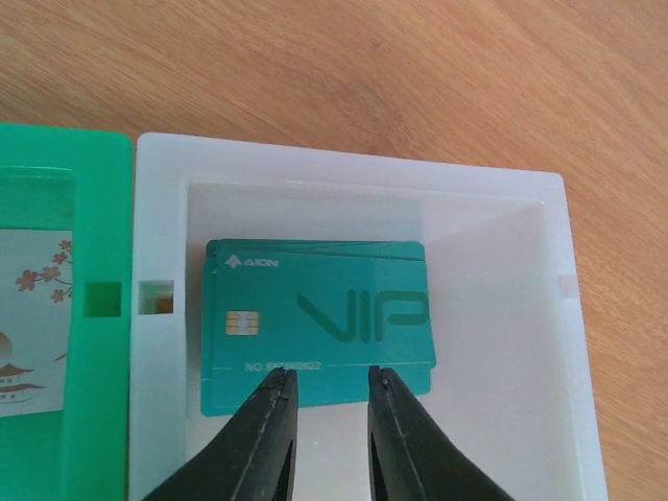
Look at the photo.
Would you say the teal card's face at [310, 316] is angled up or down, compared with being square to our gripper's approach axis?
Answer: Up
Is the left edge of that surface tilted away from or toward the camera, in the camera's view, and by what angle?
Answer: 17° toward the camera
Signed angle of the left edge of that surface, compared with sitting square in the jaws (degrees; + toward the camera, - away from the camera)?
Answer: 21
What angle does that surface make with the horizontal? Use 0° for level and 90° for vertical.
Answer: 1°
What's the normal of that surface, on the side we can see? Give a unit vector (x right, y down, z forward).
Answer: (0.35, -0.18, -0.92)
